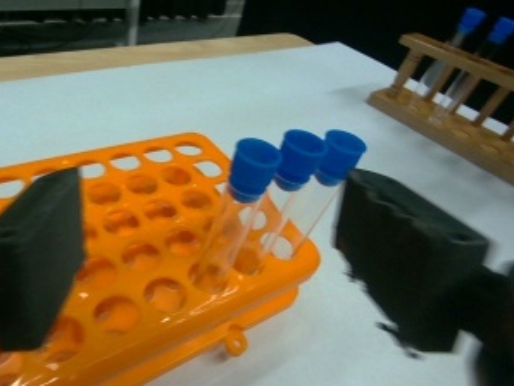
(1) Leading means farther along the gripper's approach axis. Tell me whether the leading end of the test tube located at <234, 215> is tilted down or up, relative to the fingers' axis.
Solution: down
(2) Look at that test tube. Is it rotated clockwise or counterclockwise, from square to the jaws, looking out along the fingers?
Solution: clockwise
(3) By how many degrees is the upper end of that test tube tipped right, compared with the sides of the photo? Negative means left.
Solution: 22
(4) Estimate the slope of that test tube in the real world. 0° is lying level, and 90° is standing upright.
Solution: 89 degrees
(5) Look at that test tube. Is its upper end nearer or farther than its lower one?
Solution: nearer
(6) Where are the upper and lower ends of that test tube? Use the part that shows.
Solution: <264, 141> and <204, 290>
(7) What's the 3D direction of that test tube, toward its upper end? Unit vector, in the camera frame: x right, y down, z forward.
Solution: (0.31, -0.73, -0.62)
